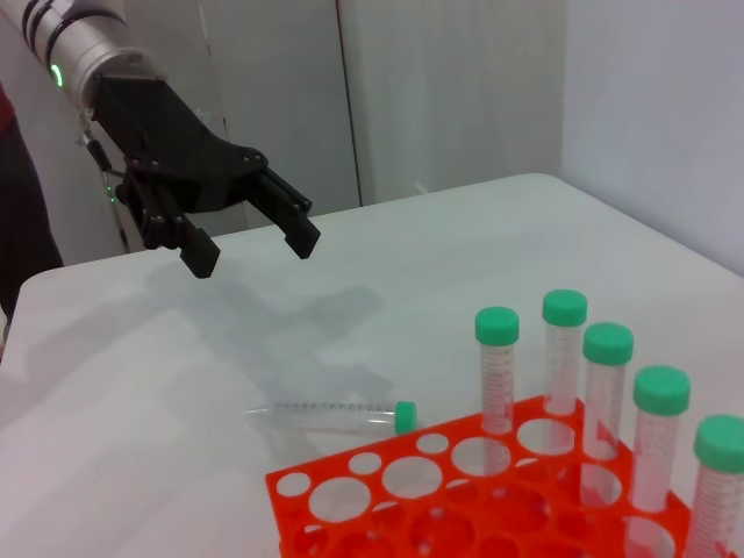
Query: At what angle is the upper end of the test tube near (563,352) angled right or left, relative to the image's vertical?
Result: 3° right
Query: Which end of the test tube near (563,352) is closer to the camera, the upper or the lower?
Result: upper
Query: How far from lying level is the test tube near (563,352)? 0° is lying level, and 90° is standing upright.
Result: 89°
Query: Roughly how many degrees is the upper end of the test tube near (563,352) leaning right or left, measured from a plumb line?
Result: 1° left
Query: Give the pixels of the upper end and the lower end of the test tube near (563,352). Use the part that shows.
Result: (566,290) and (560,415)
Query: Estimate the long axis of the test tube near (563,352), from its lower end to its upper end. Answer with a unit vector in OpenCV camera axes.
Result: x=-0.08, y=-0.88, z=-0.46
